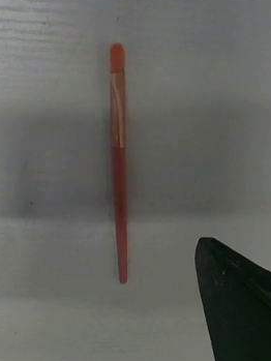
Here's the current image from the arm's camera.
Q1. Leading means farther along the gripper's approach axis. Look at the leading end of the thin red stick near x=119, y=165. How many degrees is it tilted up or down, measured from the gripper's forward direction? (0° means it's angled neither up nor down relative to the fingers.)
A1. 64° up

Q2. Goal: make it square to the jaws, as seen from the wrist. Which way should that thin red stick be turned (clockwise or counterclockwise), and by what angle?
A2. turn it 3° clockwise

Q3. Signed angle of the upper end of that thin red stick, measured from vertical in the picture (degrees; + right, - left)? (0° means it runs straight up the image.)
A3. -2

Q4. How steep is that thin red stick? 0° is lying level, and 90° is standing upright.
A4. 0°

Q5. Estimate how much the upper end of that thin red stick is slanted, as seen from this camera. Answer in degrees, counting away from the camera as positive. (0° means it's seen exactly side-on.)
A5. -22

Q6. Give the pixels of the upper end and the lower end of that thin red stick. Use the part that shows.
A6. x=115, y=43 and x=123, y=282

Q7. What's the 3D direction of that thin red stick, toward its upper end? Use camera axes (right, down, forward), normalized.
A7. (-0.01, -0.93, -0.37)

